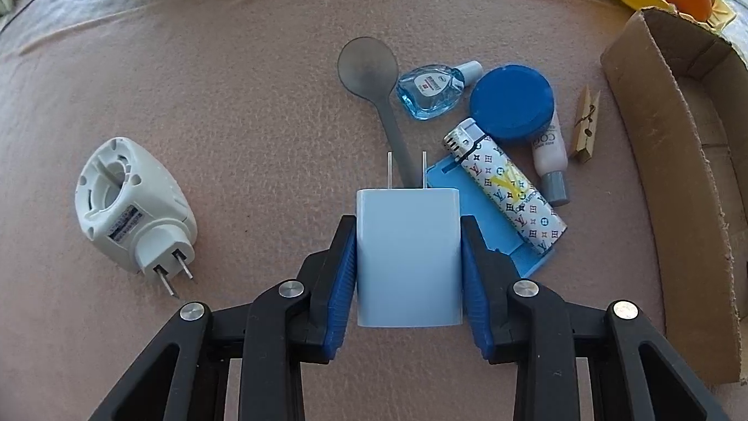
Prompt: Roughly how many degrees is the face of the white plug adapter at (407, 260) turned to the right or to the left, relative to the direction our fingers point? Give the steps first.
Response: Normal (right, down, forward): [-0.09, -0.07, -0.99]
Fingers: [0.08, -0.46, 0.88]
Result: 0°

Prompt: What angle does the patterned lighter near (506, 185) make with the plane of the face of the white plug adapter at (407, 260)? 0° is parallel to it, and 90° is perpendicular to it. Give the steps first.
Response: Ends: upper (456, 126); lower (554, 245)
Axis, lower to upper (right, down, forward): [-0.57, -0.80, 0.20]
Other normal: [-0.09, -0.07, -0.99]
Result: 5°

